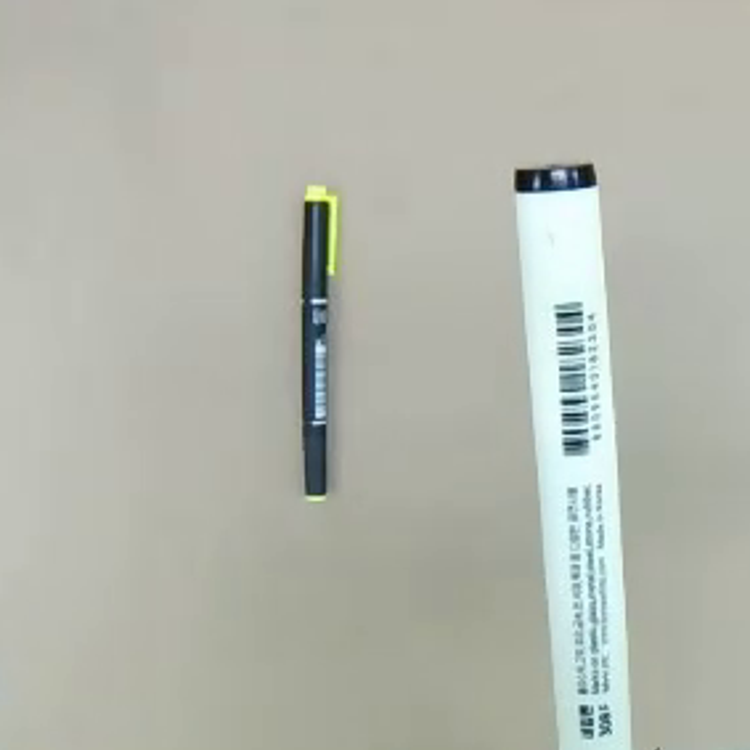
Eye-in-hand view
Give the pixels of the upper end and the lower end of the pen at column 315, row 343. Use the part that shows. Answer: column 321, row 186 and column 314, row 499
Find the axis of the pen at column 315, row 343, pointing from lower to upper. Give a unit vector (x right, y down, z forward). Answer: x=0.02, y=-0.99, z=-0.10
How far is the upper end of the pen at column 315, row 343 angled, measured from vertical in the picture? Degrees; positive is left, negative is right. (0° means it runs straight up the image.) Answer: -1
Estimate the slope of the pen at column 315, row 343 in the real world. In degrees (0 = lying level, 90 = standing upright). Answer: 1°.
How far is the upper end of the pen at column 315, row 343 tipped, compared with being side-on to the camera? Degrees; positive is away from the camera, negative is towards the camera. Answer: -4
